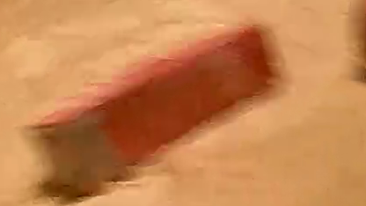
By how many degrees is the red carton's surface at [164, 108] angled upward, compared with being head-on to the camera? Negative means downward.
0
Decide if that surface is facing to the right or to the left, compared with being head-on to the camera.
Right.
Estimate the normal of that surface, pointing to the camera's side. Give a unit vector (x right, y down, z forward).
[0.50, 0.00, -0.87]
